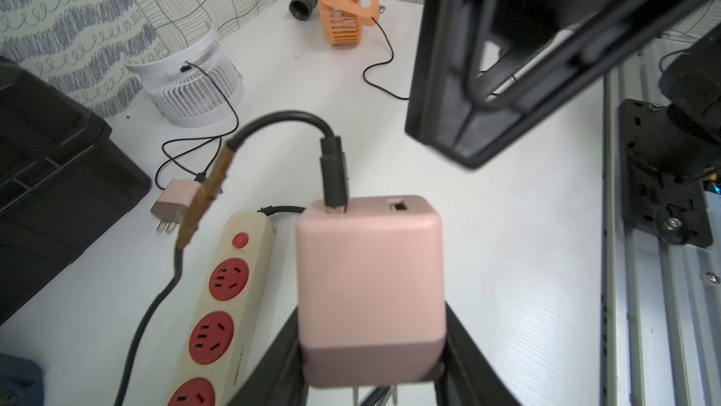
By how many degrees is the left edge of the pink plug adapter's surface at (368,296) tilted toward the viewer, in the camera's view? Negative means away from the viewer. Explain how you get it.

Normal (right, down, forward): (-0.03, 0.15, -0.99)
Result: 0

